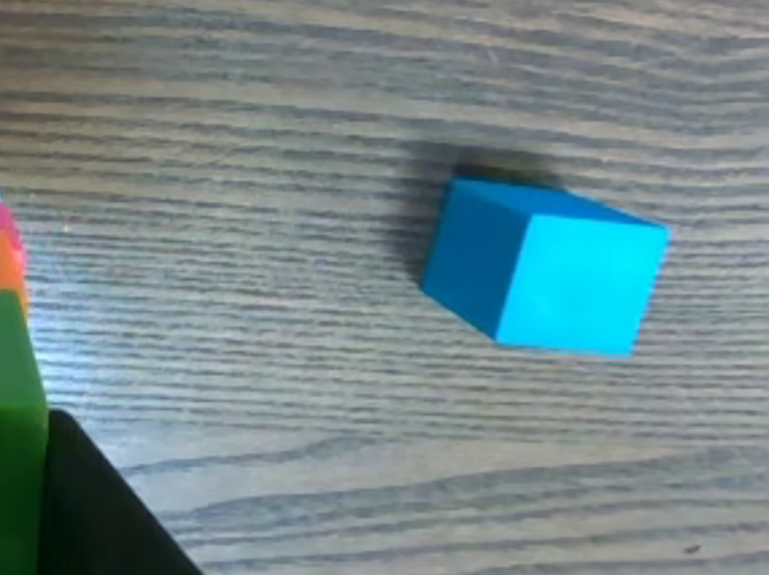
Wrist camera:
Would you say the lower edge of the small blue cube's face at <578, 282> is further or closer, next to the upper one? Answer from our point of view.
Further

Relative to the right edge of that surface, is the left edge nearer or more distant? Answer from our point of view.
Nearer

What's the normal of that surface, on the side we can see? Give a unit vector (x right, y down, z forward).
(0.42, 0.32, -0.85)

